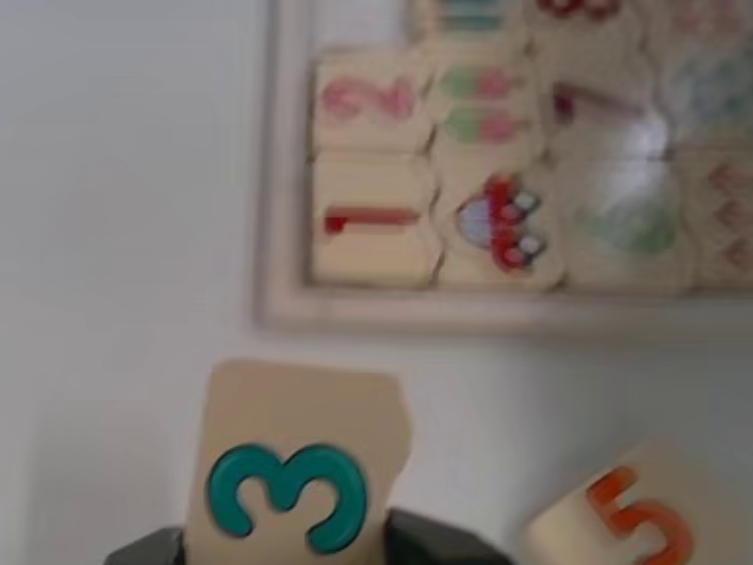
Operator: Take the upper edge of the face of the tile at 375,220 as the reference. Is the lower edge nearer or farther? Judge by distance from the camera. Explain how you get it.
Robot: Normal (right, down, forward): [0.14, -0.60, -0.79]
Result: Nearer.
